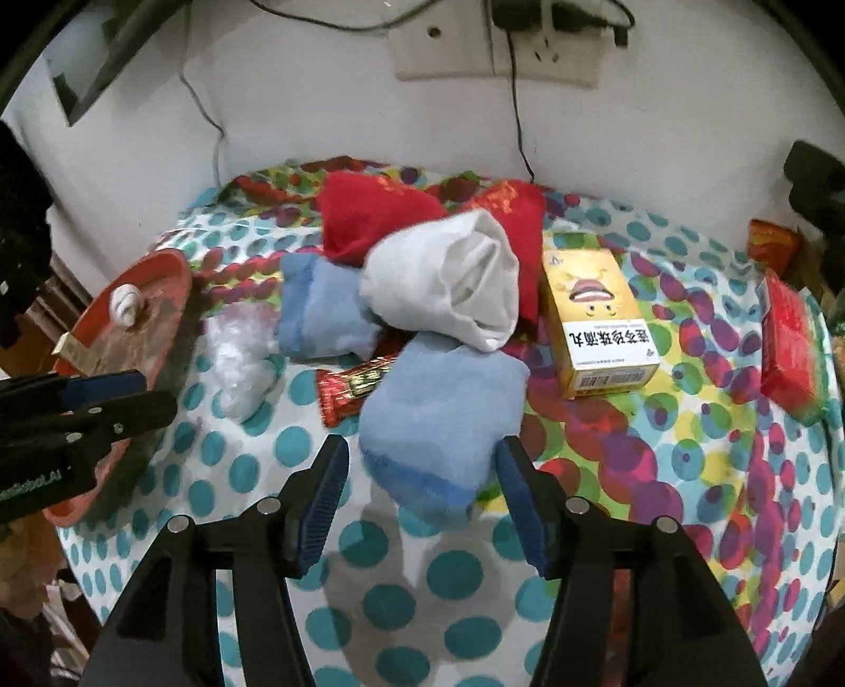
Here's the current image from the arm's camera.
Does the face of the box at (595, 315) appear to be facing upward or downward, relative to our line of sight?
Up.
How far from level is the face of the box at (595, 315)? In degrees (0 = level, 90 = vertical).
0 degrees.
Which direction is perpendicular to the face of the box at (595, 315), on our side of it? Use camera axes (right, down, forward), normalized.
[-0.15, -0.57, -0.81]
